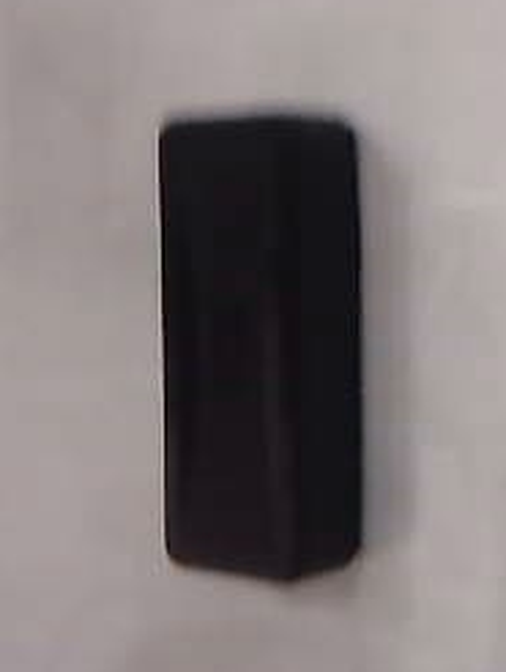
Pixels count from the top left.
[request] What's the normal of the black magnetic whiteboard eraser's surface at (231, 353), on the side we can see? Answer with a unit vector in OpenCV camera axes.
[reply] [-0.68, 0.14, -0.72]
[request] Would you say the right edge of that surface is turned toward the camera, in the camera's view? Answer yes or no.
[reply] yes
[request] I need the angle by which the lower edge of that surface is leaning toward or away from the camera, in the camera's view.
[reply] away by 12 deg
